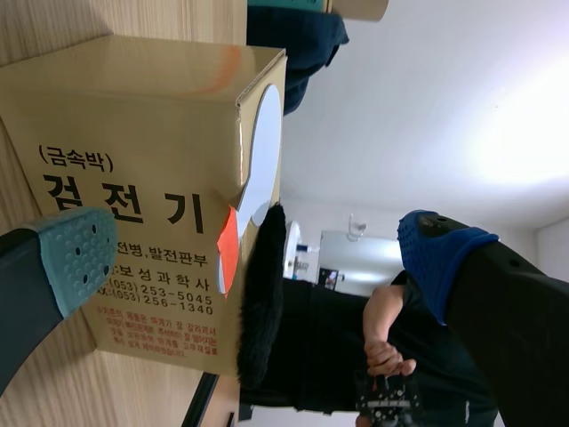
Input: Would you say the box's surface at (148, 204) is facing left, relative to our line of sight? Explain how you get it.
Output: Normal (right, down, forward): [-0.17, 0.56, -0.81]
Result: yes
